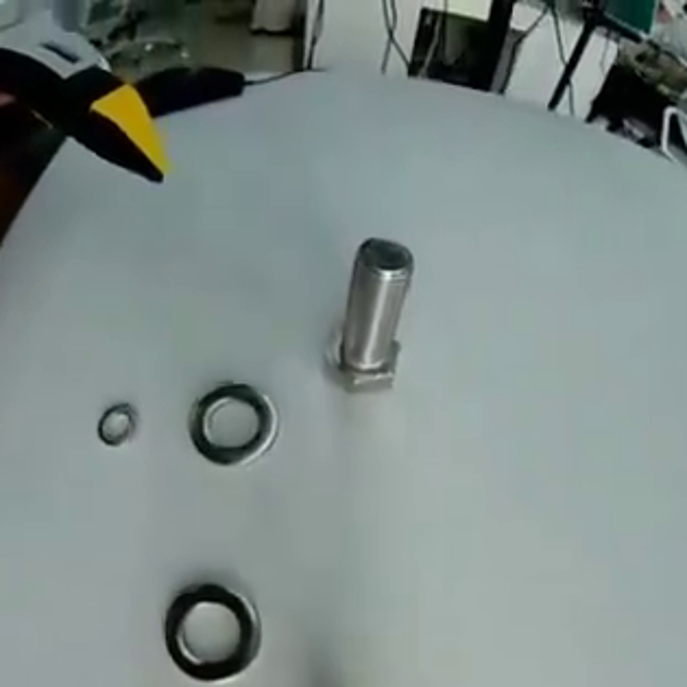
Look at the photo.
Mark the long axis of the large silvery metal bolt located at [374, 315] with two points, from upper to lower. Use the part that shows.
[387, 240] and [360, 391]
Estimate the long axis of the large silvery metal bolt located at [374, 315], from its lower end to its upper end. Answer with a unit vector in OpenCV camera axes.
x=0.07, y=-0.64, z=-0.77
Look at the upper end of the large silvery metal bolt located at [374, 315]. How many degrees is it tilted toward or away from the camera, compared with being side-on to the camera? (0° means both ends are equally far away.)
Toward by 48 degrees
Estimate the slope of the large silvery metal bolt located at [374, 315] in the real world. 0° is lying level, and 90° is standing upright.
87 degrees
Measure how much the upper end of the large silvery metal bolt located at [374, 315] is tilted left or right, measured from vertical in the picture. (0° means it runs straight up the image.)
Right by 10 degrees
